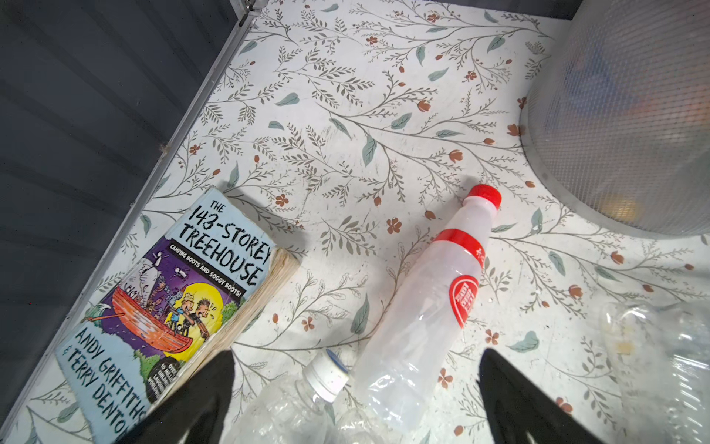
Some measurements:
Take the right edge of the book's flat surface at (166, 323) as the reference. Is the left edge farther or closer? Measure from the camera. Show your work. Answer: Normal (right, down, forward): x=-0.16, y=-0.40, z=-0.90
Result: Farther.
